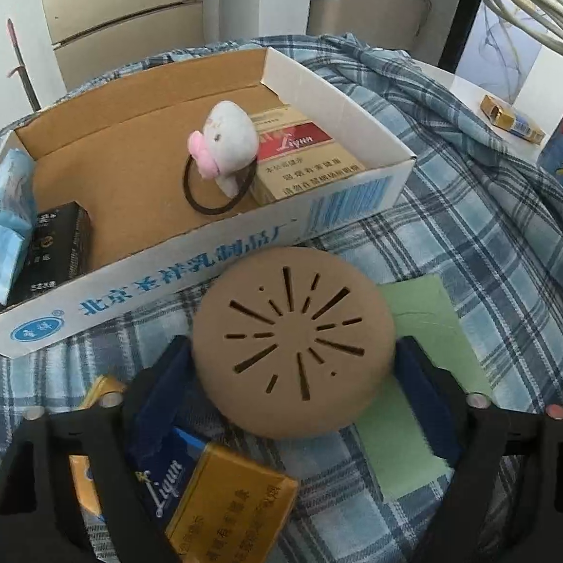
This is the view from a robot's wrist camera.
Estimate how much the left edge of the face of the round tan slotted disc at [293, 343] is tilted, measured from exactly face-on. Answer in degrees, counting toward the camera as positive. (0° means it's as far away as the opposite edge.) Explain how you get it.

Normal (right, down, forward): x=-0.03, y=-0.52, z=-0.85
Result: 0

